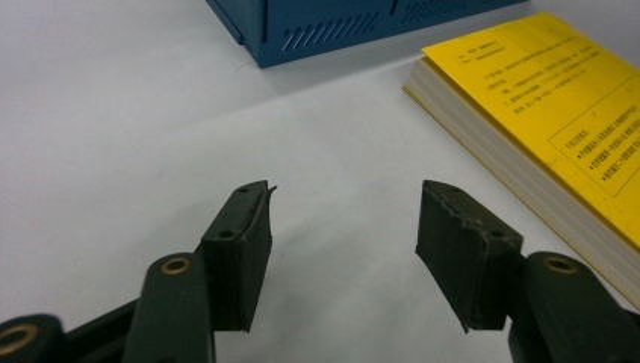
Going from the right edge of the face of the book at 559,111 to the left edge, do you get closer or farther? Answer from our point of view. closer
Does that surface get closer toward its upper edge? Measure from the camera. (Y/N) N
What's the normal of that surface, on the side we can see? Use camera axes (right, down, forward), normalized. x=0.21, y=-0.54, z=-0.82
